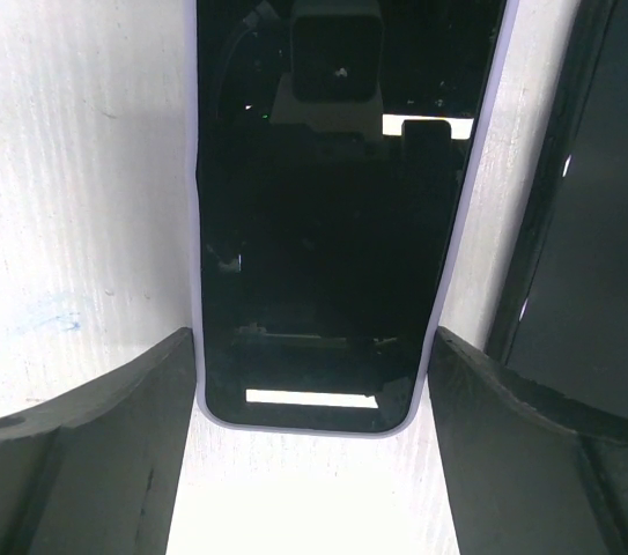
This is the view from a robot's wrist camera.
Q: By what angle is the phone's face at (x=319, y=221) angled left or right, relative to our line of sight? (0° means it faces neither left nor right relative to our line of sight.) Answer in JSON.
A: {"direction": "none", "degrees": 0}
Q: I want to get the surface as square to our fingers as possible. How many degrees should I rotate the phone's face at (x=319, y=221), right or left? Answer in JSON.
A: {"turn": "none", "degrees": 0}
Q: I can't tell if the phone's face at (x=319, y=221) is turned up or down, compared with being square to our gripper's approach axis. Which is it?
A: up
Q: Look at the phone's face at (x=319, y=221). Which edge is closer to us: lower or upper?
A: the upper edge
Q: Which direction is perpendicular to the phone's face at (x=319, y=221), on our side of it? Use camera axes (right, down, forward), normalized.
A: (-0.02, 0.41, -0.91)
